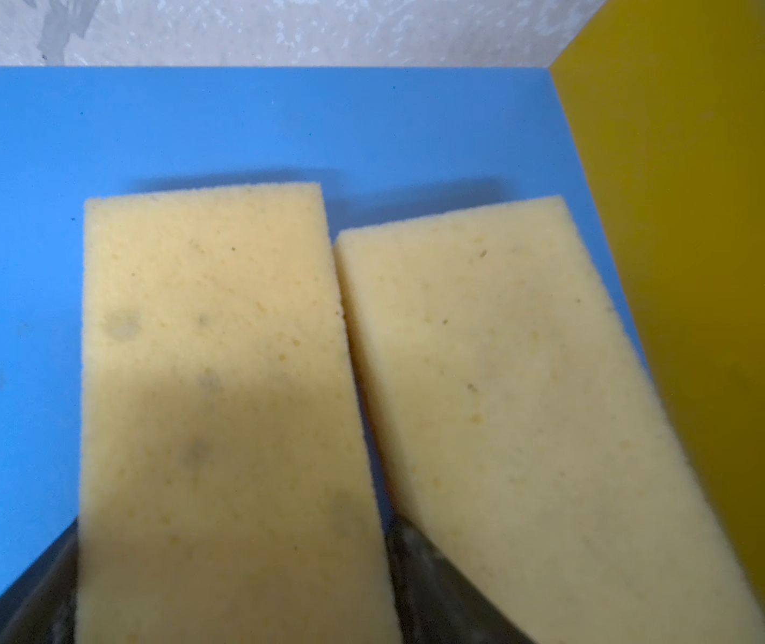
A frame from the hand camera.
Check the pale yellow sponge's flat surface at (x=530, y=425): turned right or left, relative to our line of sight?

right

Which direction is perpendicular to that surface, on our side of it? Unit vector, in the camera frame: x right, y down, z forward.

x=0.38, y=-0.30, z=-0.88

